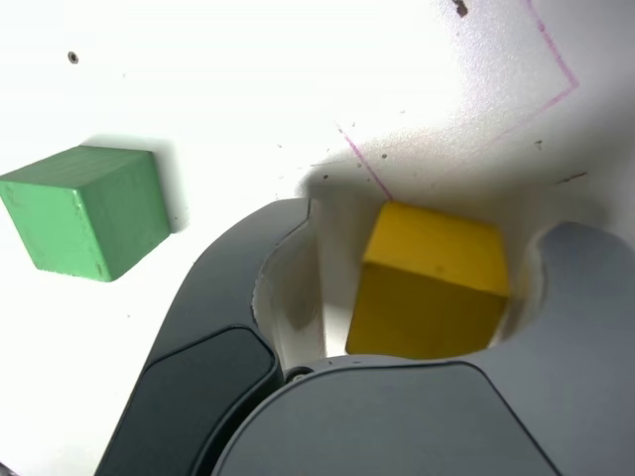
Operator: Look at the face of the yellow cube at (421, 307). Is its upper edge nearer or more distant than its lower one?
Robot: Nearer
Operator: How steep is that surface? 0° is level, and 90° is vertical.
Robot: 10 degrees
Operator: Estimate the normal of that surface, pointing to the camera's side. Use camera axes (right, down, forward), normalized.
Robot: x=-0.30, y=0.34, z=-0.89
